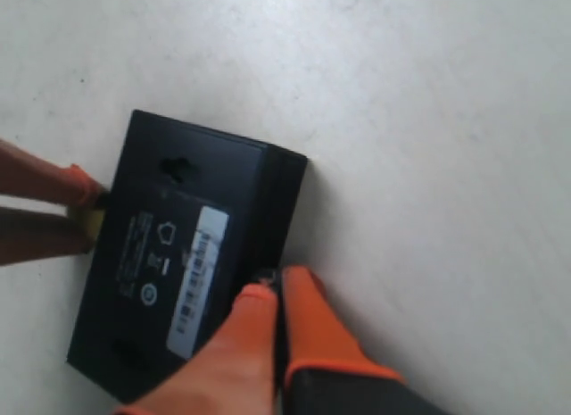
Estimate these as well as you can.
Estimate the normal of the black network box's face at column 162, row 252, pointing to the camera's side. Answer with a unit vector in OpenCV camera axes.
[-0.48, -0.04, -0.88]
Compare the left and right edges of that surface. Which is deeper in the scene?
left
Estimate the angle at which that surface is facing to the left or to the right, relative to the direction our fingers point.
left by 33°
